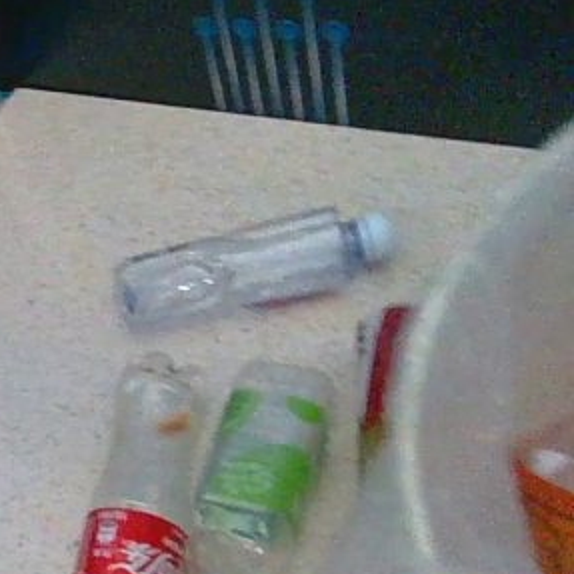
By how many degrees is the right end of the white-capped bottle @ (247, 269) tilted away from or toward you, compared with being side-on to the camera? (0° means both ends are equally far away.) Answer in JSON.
{"direction": "toward", "degrees": 3}
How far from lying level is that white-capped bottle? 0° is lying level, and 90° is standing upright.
0 degrees.
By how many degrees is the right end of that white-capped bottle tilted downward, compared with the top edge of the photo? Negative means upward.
-13
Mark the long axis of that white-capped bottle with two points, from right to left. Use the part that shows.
(393, 235) and (117, 300)
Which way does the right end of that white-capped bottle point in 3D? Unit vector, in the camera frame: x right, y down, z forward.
x=0.98, y=-0.21, z=-0.01
